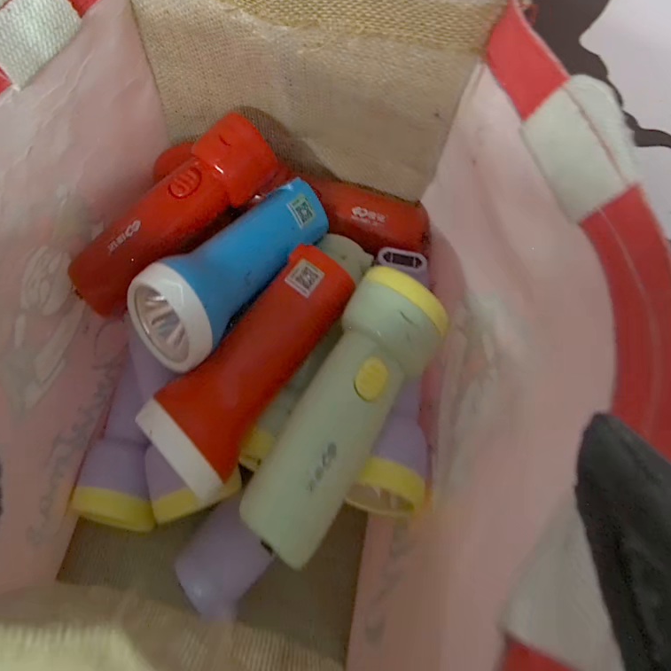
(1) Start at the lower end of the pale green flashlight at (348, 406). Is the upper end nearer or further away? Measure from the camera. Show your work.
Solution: Ends: upper (418, 279); lower (269, 550)
Axis, lower to upper (right, down, forward): [0.54, -0.80, 0.26]
Result: further away
